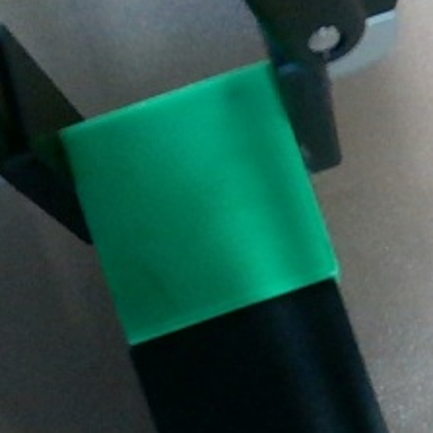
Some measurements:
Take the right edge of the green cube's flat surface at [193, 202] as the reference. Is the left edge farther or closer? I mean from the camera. farther
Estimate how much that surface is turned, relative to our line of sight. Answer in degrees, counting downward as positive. -4
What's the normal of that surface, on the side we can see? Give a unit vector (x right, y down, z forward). x=-0.14, y=-0.06, z=-0.99
